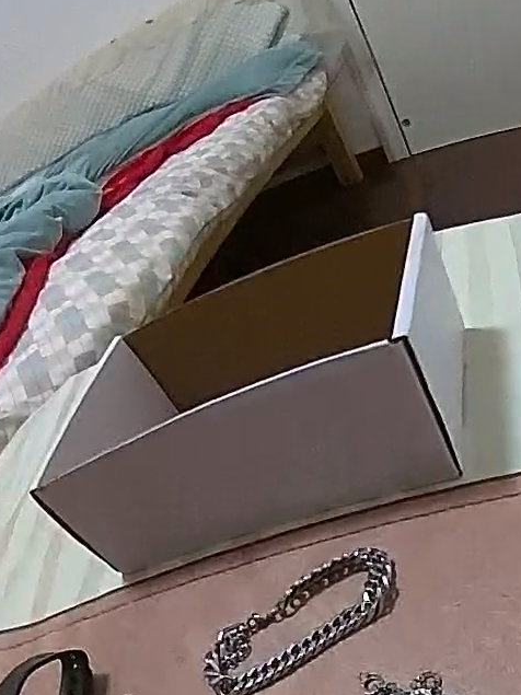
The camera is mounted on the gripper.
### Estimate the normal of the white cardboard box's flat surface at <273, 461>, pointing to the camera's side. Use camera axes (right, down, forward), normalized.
x=-0.20, y=0.54, z=-0.82

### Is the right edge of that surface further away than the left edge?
No.

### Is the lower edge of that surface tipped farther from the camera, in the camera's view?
Yes.

